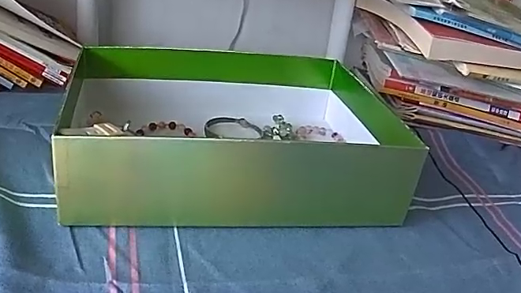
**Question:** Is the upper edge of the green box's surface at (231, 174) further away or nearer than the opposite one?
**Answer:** nearer

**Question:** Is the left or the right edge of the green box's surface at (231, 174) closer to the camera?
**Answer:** left

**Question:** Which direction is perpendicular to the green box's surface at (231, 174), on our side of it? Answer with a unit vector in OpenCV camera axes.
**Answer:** x=0.22, y=0.48, z=-0.85

